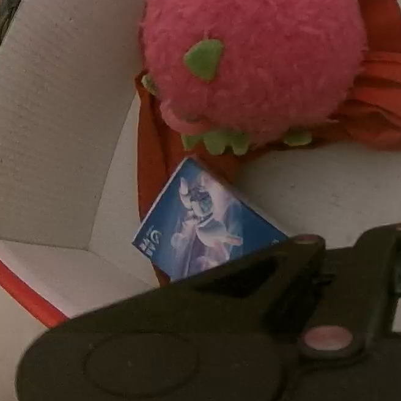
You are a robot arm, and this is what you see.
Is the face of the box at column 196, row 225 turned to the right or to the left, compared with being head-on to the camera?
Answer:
to the left
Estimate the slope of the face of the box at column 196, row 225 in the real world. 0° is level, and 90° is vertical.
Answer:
3°
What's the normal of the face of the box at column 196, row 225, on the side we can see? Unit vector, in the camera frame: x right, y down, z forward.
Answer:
x=-0.45, y=-0.04, z=-0.89
